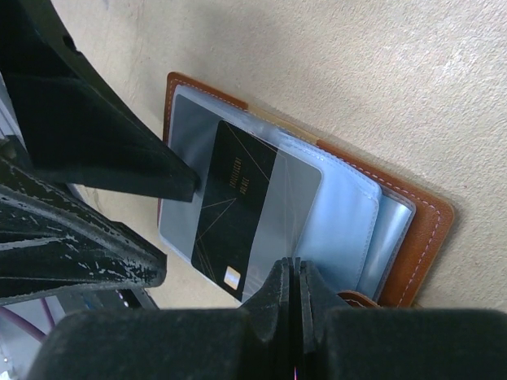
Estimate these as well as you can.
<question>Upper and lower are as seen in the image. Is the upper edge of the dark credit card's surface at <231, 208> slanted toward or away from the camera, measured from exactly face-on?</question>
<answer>Toward</answer>
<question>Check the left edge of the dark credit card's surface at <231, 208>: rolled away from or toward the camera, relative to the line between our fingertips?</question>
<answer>Away</answer>
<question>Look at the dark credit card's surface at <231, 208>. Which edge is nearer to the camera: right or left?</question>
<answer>Right</answer>
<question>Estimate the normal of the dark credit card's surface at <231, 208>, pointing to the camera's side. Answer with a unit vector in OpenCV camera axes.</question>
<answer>(-0.65, 0.19, -0.73)</answer>
